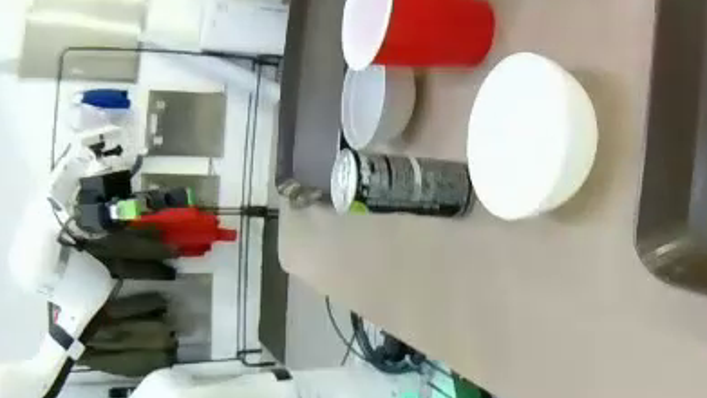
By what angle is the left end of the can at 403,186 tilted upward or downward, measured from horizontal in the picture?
up by 5 degrees

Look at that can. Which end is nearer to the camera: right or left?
left

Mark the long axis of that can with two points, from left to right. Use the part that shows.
332,180 and 473,193

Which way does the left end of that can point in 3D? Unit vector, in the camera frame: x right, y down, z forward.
(-0.93, -0.07, -0.37)

